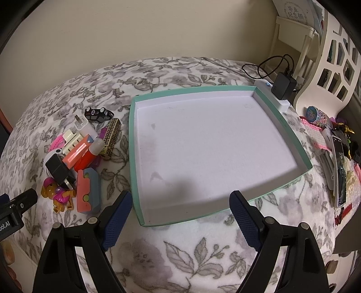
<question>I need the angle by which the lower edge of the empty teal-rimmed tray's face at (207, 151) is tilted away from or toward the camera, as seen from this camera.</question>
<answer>32° toward</answer>
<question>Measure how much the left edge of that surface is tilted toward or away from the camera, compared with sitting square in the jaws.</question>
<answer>1° away</answer>
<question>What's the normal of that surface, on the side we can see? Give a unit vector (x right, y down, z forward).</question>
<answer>[-0.01, -0.56, -0.83]</answer>
